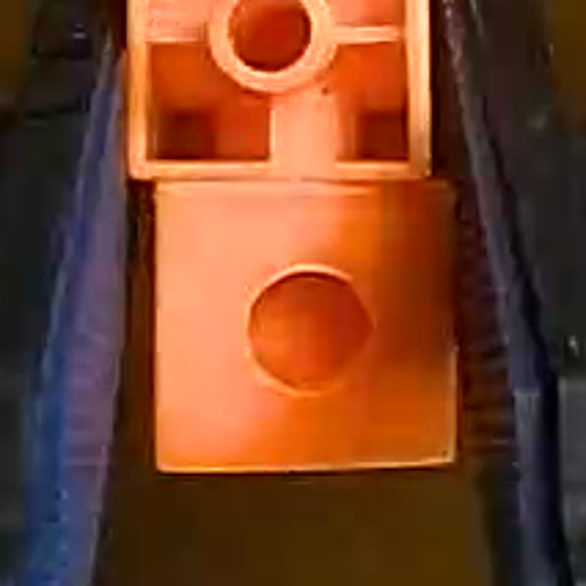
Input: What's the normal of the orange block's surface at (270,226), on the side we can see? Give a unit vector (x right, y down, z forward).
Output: [0.08, 0.18, -0.98]
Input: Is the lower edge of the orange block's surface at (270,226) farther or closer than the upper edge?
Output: Farther
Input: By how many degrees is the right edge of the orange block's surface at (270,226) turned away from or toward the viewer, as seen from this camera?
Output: 4° away from the viewer
